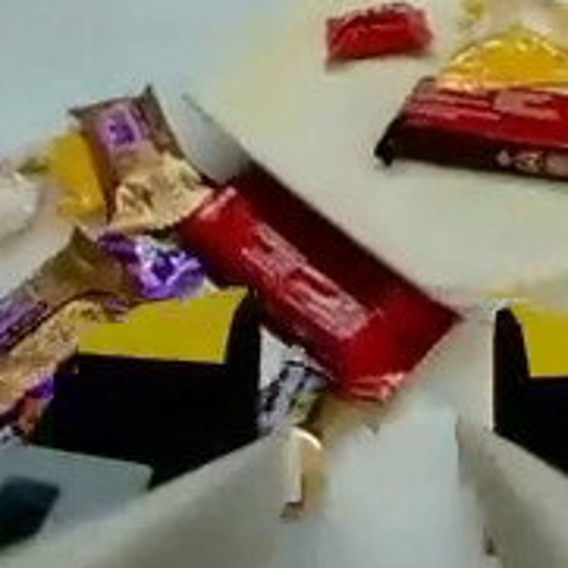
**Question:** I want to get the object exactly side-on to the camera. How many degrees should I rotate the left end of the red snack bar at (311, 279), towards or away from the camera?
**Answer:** turn it 34 deg towards the camera

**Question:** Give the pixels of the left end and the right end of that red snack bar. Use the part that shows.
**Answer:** (214, 183) and (413, 370)

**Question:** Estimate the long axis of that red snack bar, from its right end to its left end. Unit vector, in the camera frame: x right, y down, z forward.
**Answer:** [-0.58, -0.60, 0.56]

